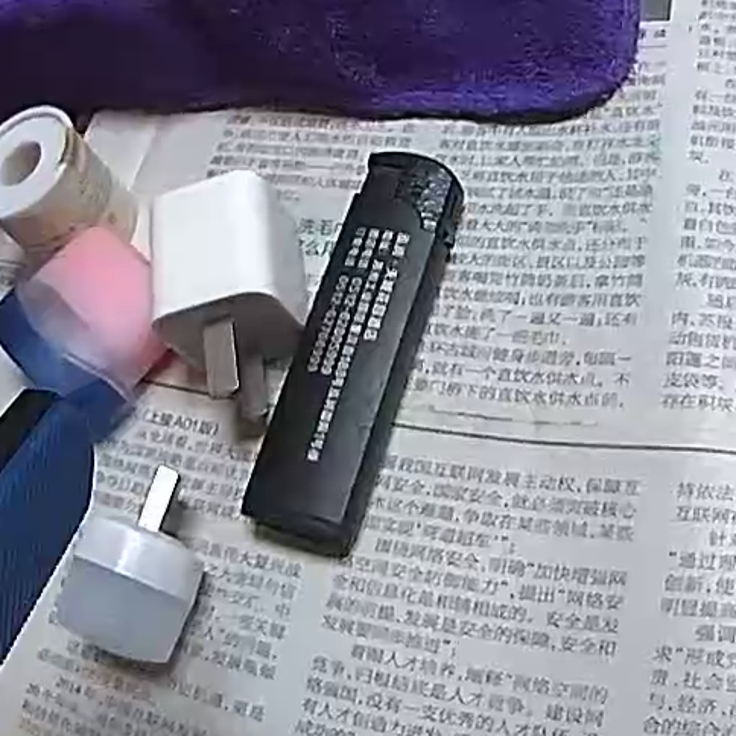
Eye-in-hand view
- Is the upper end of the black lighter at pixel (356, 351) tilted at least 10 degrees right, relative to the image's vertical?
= Yes
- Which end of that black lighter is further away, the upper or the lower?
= Upper
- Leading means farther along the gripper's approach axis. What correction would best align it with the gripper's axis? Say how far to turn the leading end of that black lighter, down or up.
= Turn it 42 degrees down
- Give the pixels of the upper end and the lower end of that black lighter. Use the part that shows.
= (422, 154) and (292, 548)
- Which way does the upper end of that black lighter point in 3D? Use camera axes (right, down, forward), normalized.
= x=0.30, y=-0.91, z=0.29
